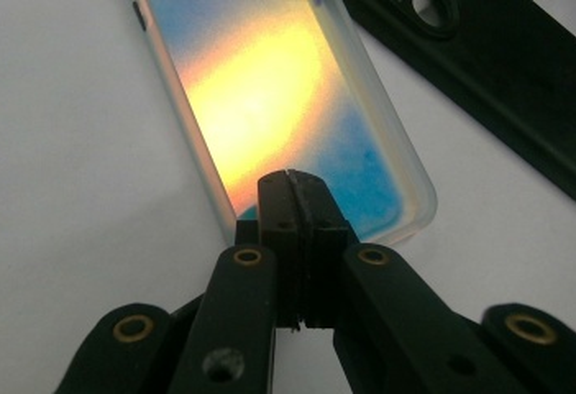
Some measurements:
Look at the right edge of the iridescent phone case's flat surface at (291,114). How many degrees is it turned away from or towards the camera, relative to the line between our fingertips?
away by 15 deg
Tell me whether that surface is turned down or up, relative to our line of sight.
up
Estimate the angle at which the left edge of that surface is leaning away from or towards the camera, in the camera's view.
towards by 23 deg
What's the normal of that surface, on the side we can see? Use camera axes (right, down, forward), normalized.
(0.35, -0.25, -0.90)
